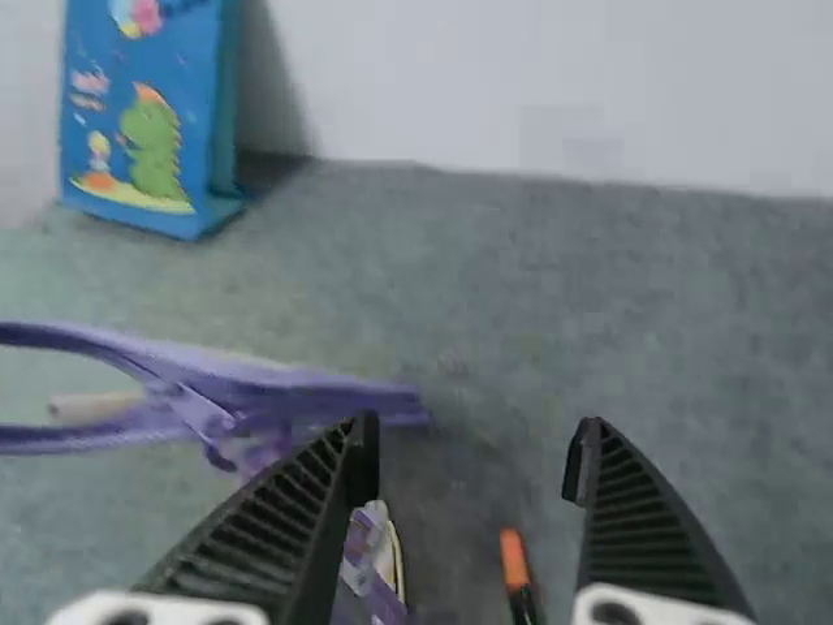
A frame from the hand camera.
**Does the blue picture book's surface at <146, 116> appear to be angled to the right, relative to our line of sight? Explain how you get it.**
Normal (right, down, forward): (-0.39, 0.21, -0.89)
Result: Nope

